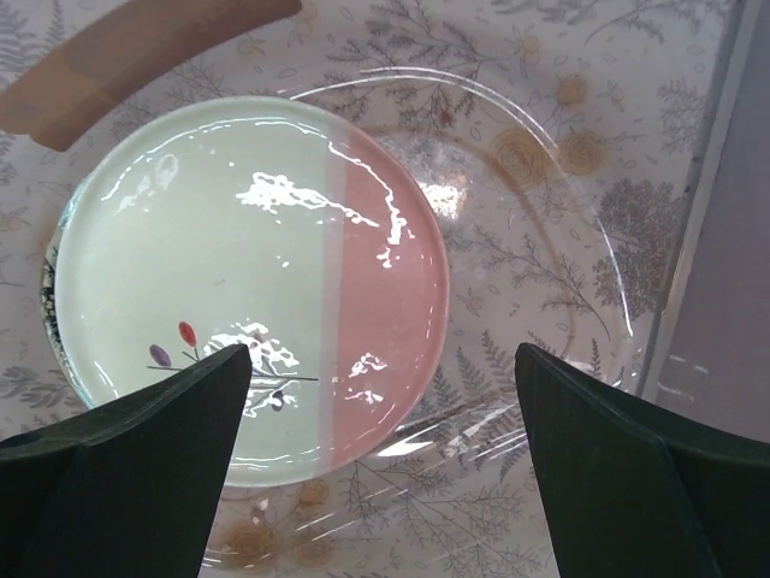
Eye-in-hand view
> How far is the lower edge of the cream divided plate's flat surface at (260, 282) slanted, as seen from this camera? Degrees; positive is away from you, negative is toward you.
6
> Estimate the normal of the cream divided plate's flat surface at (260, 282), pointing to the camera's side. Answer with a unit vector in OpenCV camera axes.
(0.03, 0.12, -0.99)
